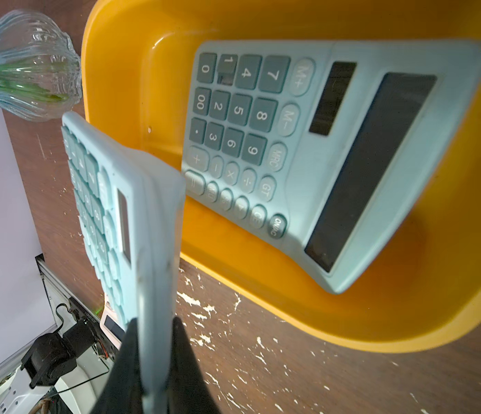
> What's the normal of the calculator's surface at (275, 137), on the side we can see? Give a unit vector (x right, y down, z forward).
x=-0.52, y=0.29, z=-0.80
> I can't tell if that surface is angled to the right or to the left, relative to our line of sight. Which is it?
left
